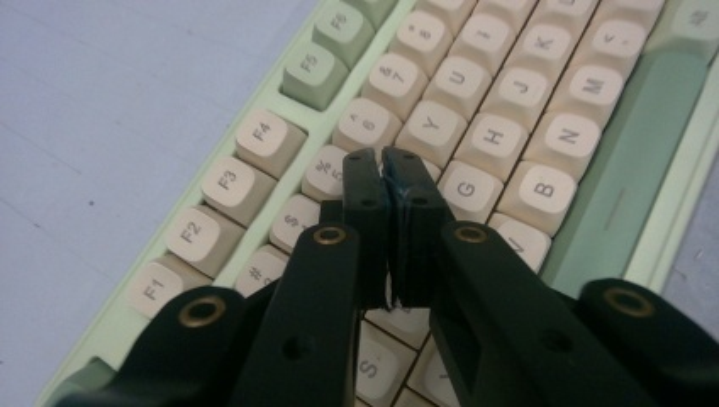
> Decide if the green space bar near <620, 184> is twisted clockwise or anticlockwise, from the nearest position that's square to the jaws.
clockwise
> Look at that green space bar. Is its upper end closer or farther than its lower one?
farther
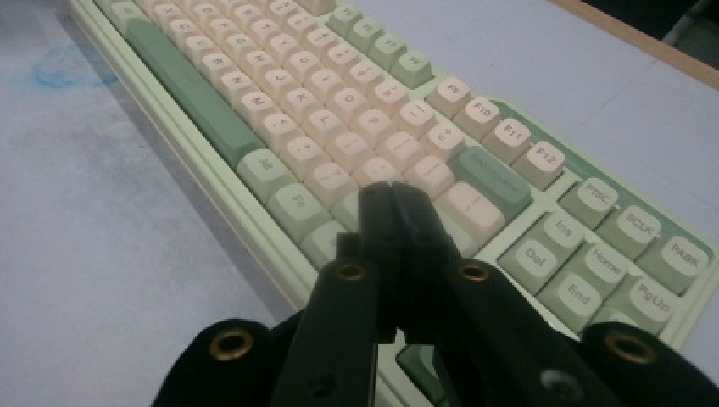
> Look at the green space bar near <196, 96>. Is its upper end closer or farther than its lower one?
farther
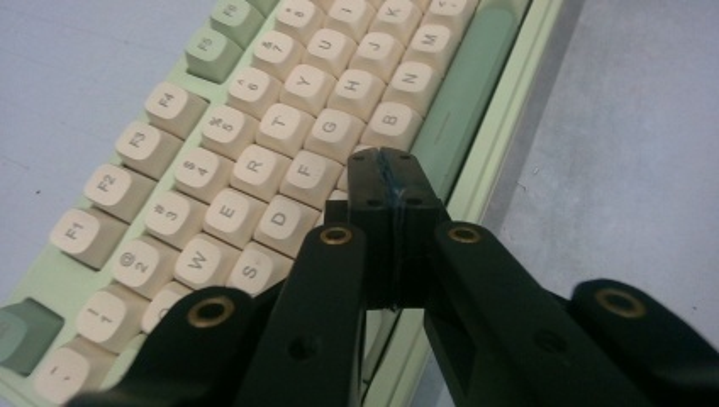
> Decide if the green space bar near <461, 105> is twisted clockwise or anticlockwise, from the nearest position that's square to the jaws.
clockwise
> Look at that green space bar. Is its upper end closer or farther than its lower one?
farther
